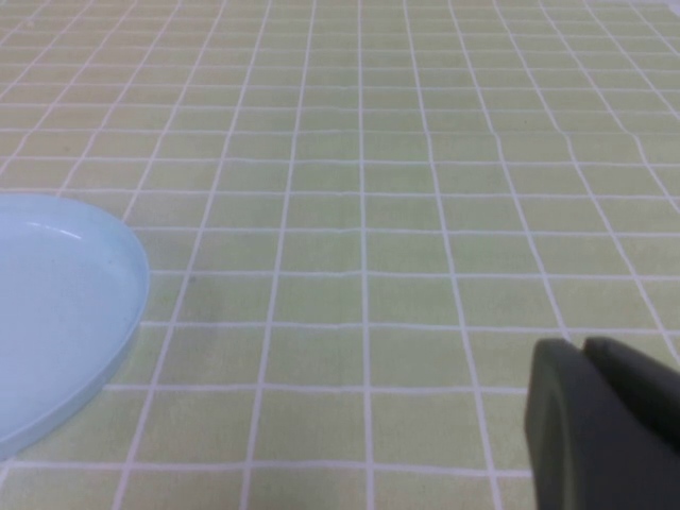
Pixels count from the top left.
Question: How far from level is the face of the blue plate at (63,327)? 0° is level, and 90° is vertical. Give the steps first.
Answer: Normal (right, down, forward): (-0.02, -0.74, -0.67)
Up: (0.00, -0.76, -0.65)
Result: 2 deg

